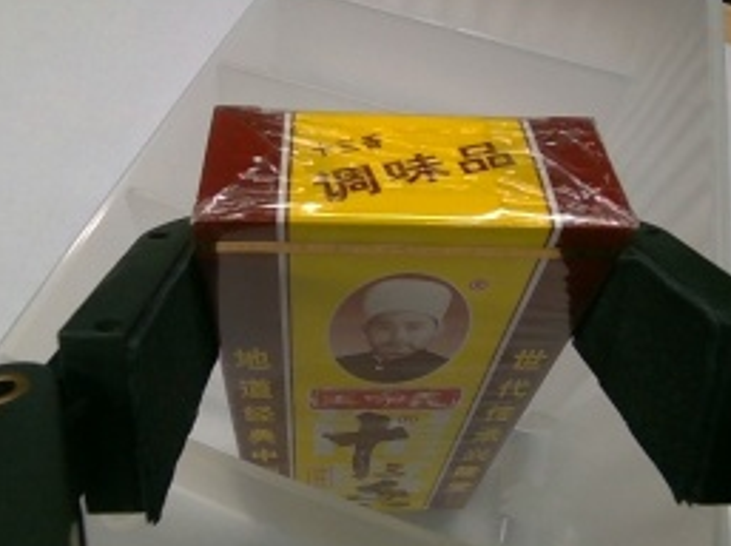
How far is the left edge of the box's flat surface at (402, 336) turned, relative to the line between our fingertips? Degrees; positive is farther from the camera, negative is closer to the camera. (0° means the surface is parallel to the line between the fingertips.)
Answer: 0
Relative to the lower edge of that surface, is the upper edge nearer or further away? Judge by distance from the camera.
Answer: Nearer.
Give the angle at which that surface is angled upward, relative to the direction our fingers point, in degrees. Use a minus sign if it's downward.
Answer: -24
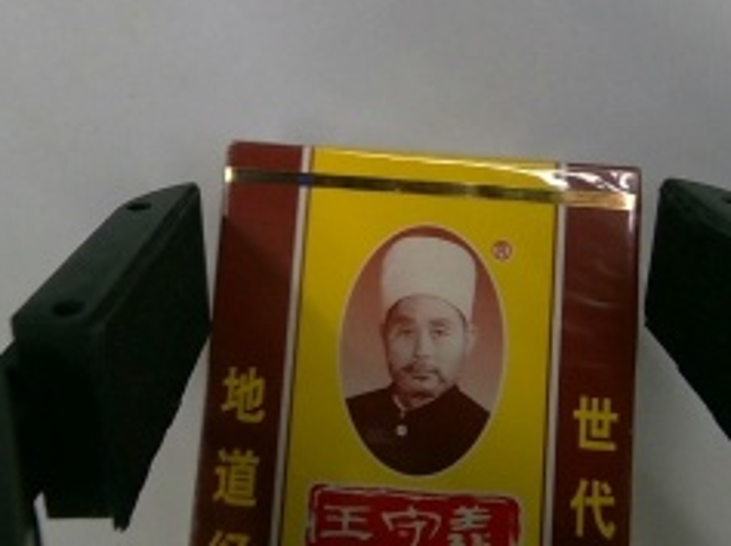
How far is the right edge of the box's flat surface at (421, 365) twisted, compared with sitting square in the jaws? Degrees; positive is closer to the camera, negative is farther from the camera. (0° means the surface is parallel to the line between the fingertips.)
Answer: 2
